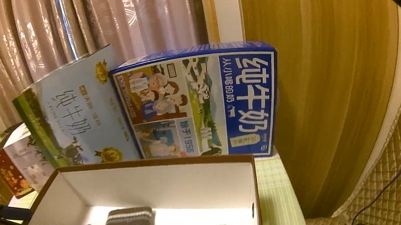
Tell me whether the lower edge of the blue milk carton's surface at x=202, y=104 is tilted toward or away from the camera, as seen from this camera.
Away.
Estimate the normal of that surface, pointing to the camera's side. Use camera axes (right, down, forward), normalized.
[-0.06, 0.45, -0.89]
